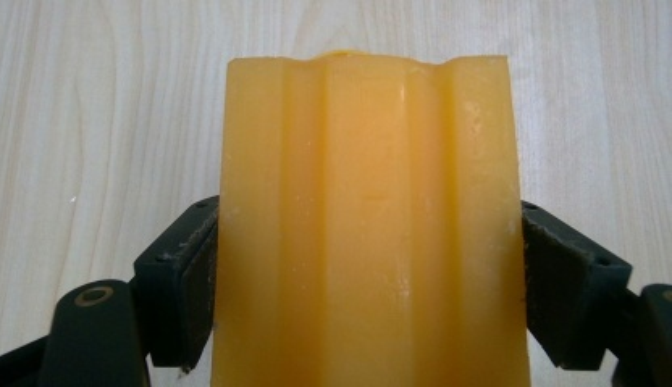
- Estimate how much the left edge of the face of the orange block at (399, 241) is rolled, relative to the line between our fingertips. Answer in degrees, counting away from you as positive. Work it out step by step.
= Normal (right, down, forward): [0.07, -0.10, -0.99]
Line between the fingertips: [1.00, 0.00, 0.02]
Result: -3
